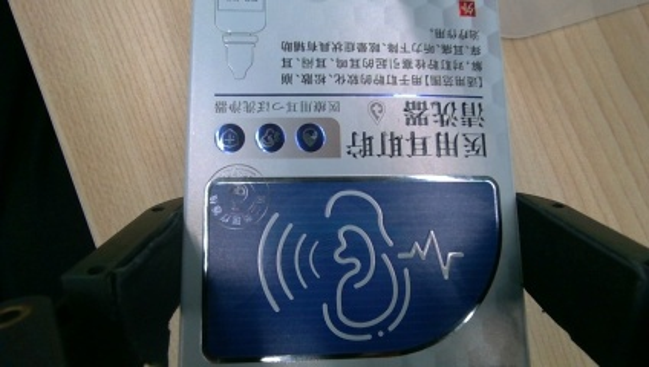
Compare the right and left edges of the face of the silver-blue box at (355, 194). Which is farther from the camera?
The right edge.

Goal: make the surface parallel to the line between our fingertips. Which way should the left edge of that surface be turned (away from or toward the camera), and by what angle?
Turn it 4° away from the camera.

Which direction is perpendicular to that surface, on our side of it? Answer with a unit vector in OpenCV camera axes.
[0.08, -0.13, -0.99]

